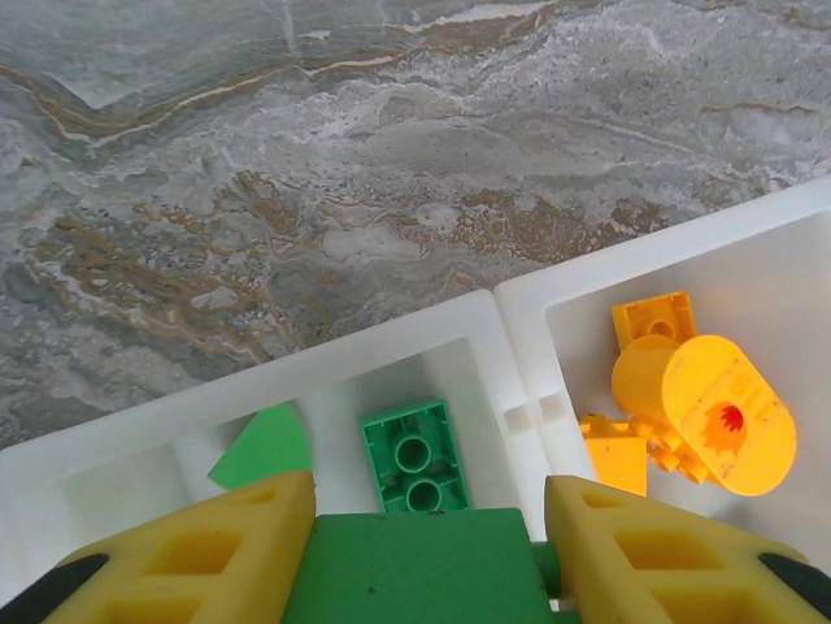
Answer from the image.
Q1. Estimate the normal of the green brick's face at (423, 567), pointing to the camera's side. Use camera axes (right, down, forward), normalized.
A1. (-0.06, -0.95, -0.31)

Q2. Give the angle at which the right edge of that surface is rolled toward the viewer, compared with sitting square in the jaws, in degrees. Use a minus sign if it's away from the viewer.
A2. 3

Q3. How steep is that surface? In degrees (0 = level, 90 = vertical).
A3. 70 degrees.

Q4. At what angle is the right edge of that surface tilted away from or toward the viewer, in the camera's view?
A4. 5 degrees toward the viewer.

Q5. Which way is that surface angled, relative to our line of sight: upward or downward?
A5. Upward.

